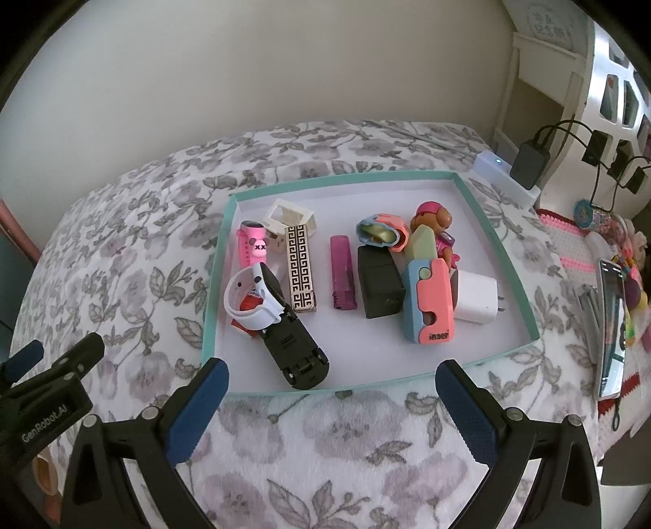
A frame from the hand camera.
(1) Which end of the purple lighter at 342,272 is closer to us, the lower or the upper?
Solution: Lower.
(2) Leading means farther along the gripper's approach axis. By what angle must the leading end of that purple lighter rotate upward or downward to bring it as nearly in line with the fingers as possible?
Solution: Turn it 46° down.
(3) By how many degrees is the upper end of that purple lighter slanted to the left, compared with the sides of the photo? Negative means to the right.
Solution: 2
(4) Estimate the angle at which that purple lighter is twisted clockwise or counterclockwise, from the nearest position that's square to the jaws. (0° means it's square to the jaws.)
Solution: 1° CCW.
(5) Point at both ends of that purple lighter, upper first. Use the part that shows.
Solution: 340,235 and 343,310
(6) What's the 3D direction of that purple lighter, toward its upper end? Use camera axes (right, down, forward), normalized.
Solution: x=0.00, y=-0.82, z=0.57
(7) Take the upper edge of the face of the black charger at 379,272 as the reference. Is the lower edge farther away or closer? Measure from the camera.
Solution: Closer.
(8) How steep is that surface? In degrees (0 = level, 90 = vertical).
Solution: 4°.
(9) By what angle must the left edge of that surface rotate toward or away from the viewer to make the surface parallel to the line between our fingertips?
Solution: Turn it 6° toward the viewer.
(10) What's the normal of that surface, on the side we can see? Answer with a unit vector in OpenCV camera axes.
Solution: x=-0.11, y=-0.61, z=-0.78
